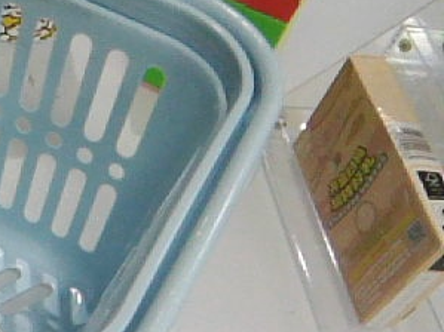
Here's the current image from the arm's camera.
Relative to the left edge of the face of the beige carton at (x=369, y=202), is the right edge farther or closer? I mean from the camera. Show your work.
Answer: Normal (right, down, forward): (-0.91, -0.07, -0.41)
Result: Closer
